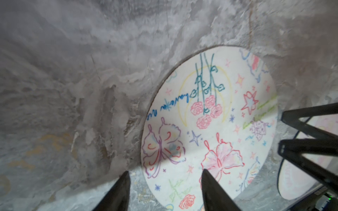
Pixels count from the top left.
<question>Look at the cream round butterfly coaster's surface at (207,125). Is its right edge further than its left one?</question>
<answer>yep</answer>
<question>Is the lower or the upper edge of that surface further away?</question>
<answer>the lower edge</answer>
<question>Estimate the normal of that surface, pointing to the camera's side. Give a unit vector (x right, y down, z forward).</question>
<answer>(0.34, 0.25, -0.91)</answer>
